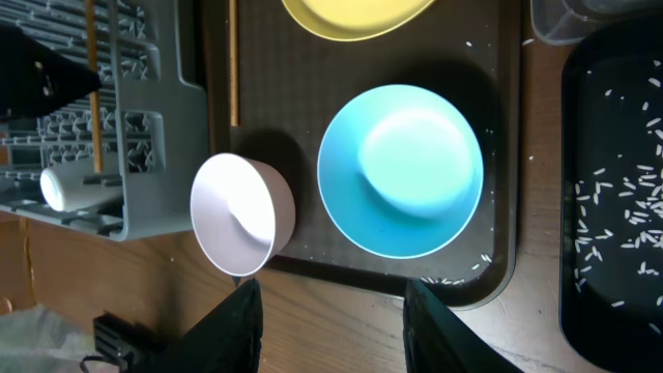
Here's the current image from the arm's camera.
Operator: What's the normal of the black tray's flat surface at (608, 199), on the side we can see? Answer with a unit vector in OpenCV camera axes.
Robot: (-0.53, 0.11, -0.84)
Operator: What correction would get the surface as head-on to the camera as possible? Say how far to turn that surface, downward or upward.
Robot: Turn it up by 8°.
